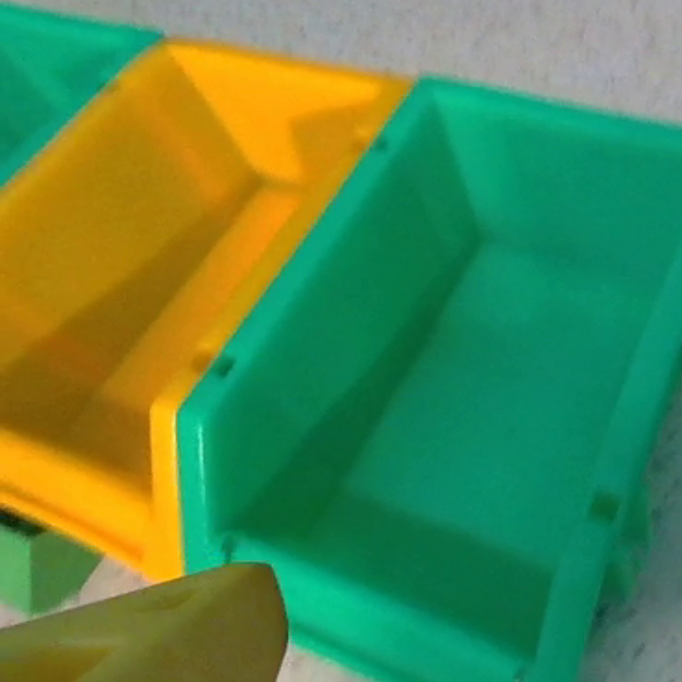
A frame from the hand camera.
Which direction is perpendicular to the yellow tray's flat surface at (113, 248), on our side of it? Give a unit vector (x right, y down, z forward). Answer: [0.74, 0.28, -0.61]
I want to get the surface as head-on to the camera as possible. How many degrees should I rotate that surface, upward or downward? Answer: turn it 15 deg up
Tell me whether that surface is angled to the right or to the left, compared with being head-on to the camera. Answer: right
